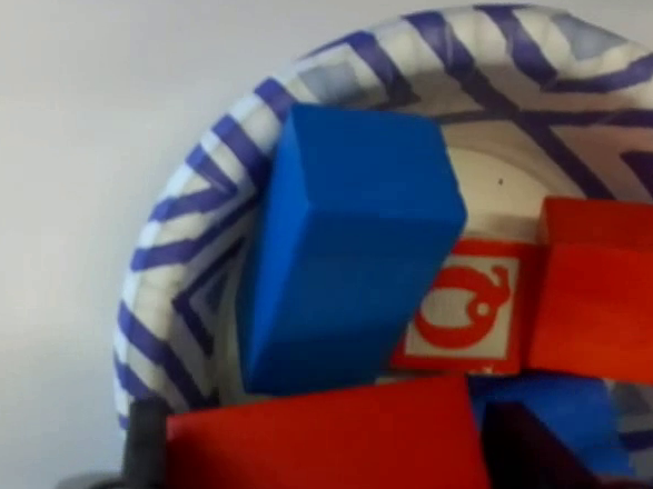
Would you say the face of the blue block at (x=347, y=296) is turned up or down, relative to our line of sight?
Down
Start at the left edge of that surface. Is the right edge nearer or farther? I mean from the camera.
Farther
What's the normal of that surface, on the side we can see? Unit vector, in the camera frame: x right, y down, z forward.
(0.15, 0.62, -0.77)
